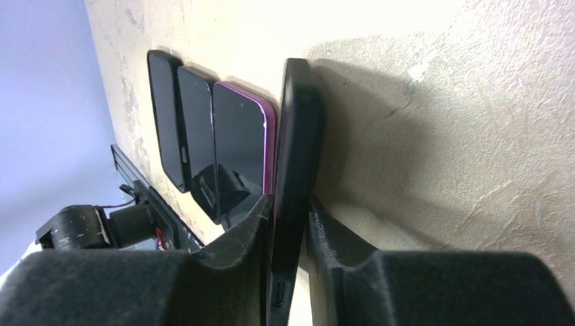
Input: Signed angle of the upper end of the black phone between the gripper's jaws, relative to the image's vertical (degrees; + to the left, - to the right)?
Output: -7
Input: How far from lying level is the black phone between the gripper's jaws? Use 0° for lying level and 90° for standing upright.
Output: 6 degrees
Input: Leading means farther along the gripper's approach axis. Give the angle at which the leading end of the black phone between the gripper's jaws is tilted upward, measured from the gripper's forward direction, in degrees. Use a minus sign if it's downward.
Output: 60
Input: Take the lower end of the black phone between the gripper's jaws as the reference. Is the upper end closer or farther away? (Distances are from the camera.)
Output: closer
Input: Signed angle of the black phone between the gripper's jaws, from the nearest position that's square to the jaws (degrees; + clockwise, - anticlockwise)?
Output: 7
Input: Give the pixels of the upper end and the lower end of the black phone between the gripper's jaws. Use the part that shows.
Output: [310, 60] and [277, 325]
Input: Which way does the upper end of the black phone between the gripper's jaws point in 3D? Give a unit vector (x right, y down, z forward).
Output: [0.10, -0.93, -0.35]
